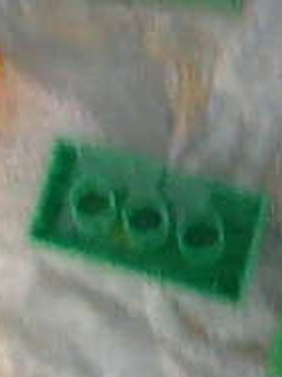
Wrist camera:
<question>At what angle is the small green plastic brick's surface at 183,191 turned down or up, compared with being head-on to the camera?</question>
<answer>3 degrees down.</answer>
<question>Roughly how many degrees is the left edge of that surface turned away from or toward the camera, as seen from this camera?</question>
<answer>4 degrees away.</answer>
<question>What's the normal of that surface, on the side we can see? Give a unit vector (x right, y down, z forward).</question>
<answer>x=-0.12, y=0.05, z=-0.99</answer>
